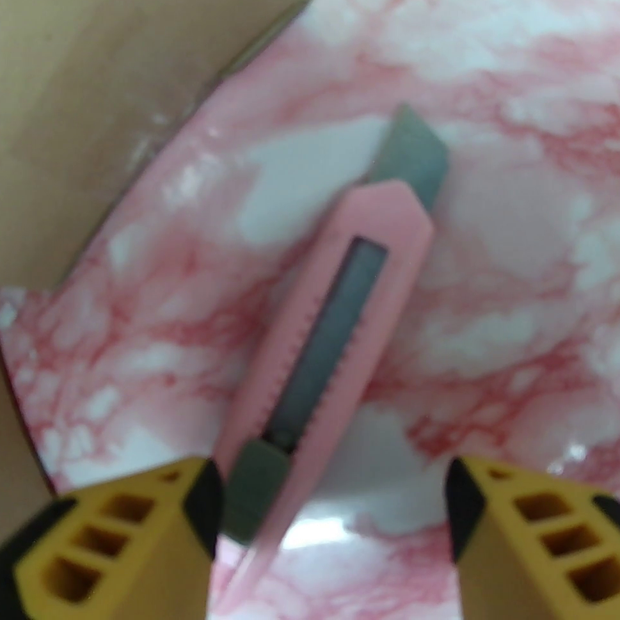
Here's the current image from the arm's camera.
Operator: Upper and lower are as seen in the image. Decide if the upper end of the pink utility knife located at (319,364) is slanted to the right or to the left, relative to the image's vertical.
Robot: To the right
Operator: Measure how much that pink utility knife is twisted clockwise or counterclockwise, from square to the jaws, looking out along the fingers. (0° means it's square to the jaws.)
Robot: Clockwise by 27°
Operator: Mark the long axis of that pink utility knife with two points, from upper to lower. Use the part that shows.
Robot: (425,114) and (211,601)
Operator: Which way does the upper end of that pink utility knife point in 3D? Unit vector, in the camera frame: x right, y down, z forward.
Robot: x=0.40, y=-0.92, z=-0.04
